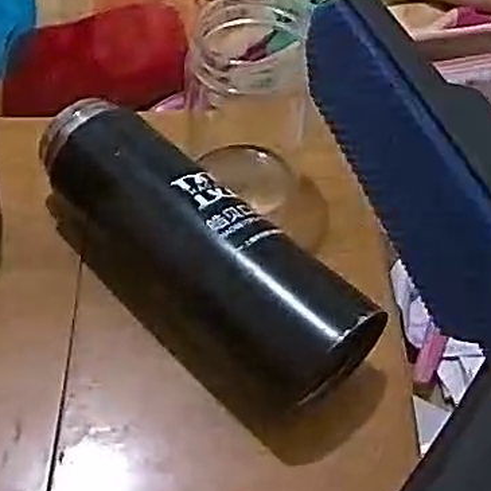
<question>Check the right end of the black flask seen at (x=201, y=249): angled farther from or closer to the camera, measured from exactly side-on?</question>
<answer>closer</answer>
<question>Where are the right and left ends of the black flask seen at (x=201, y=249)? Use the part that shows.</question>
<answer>(x=347, y=376) and (x=57, y=114)</answer>
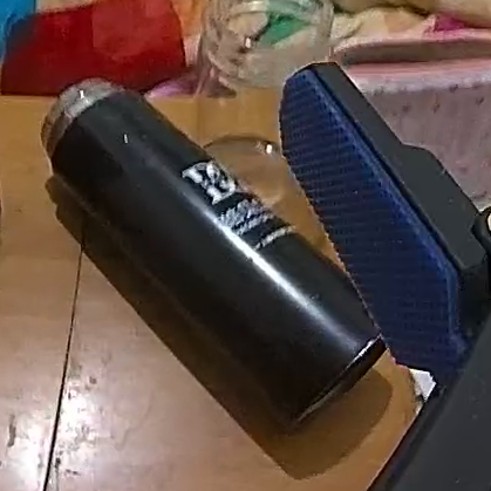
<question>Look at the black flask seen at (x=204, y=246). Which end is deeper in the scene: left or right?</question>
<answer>left</answer>
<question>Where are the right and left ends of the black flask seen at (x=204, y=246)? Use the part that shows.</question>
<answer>(x=350, y=386) and (x=59, y=97)</answer>
